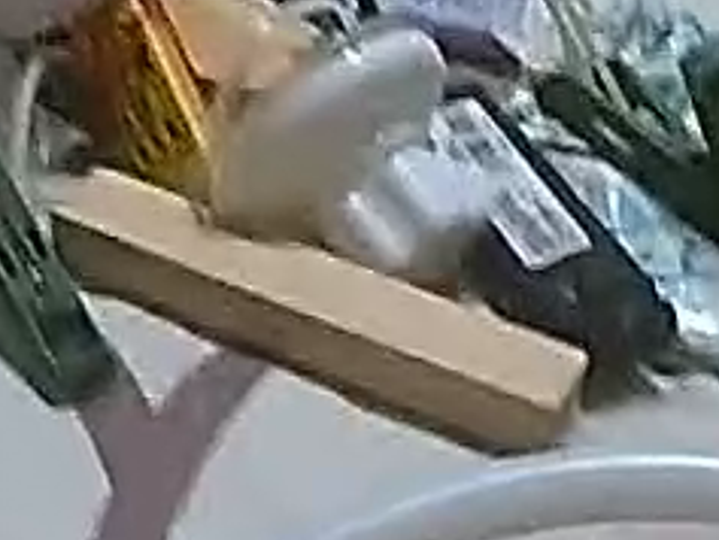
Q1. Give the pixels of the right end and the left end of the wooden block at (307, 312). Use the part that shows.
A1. (572, 417) and (44, 203)

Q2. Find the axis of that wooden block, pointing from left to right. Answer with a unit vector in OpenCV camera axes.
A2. (0.90, 0.35, -0.25)

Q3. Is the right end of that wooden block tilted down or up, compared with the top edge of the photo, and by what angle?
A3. Down by 22°.

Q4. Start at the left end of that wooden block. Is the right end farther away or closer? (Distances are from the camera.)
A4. Closer.

